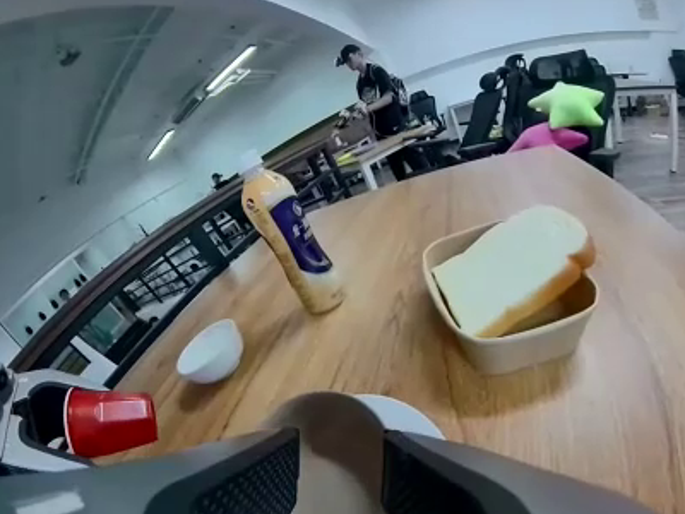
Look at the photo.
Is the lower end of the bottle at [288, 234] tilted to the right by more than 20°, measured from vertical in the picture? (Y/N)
Y
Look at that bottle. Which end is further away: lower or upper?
the lower end
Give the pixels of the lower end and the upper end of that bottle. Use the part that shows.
[330, 310] and [244, 153]
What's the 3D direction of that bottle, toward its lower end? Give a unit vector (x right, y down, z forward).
x=0.40, y=0.85, z=0.35
